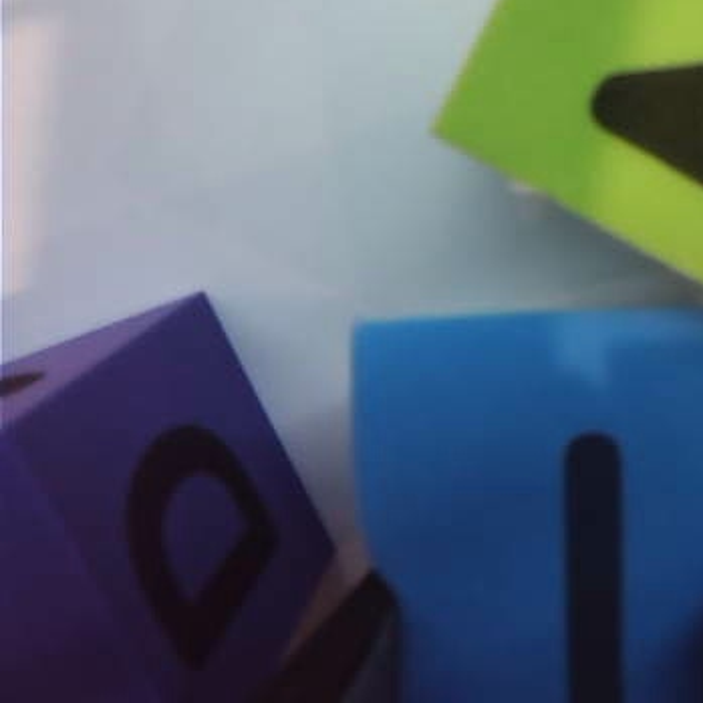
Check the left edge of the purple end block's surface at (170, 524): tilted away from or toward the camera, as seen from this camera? toward
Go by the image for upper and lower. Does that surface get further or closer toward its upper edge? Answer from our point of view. further
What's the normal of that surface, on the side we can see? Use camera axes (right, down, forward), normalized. x=0.89, y=-0.33, z=-0.32
